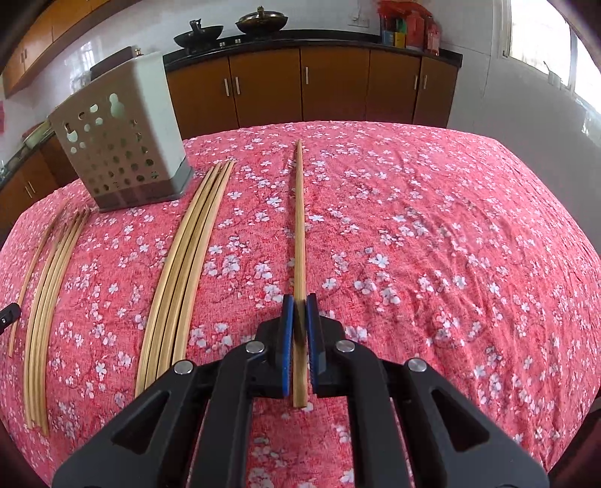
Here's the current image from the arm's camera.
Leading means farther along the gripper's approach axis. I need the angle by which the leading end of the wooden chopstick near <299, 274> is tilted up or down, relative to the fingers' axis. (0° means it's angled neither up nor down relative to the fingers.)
Up by 34 degrees.
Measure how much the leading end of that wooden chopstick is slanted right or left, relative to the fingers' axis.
0 degrees.
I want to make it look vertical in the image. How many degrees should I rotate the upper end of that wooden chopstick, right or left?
0 degrees.
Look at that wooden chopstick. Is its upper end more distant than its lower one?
Yes.
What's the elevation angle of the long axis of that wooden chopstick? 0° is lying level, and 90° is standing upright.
1 degree.
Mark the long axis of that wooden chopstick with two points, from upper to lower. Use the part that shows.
<299, 139> and <300, 407>
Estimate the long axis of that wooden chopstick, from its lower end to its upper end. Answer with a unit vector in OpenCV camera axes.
[0.00, -0.76, 0.65]
